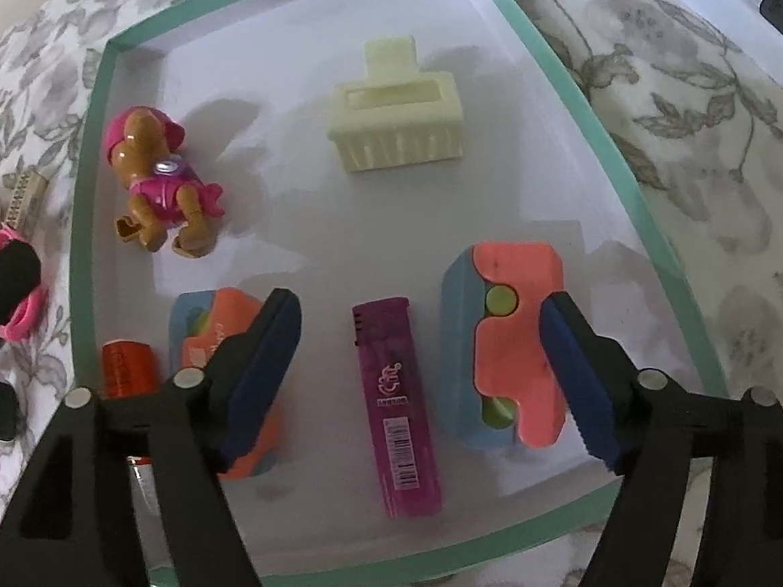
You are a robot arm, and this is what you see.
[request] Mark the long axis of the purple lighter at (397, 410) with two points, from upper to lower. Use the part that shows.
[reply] (380, 299) and (416, 518)
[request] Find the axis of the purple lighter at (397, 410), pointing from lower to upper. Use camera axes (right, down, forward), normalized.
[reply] x=-0.13, y=-0.96, z=0.23
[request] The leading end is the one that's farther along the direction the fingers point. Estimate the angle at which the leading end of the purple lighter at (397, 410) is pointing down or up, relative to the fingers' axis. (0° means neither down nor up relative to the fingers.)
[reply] 47° up
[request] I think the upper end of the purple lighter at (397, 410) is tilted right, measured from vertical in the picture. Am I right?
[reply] Nope
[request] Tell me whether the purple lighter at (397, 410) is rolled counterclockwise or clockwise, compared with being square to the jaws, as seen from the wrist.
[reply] Counterclockwise
